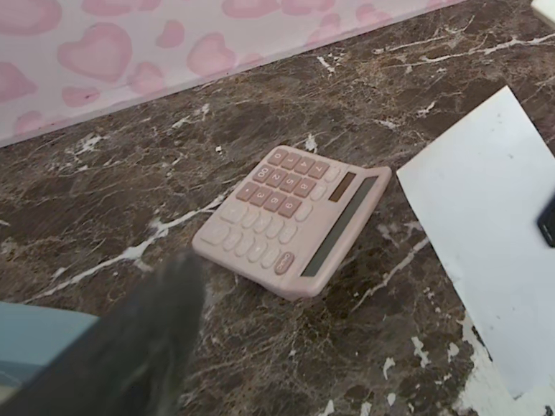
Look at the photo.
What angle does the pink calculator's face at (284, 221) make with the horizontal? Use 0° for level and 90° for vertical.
8 deg.

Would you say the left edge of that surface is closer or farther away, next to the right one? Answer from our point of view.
Farther away.

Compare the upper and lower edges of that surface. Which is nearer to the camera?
The lower edge.

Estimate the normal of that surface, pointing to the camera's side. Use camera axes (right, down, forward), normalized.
[-0.30, -0.67, -0.68]

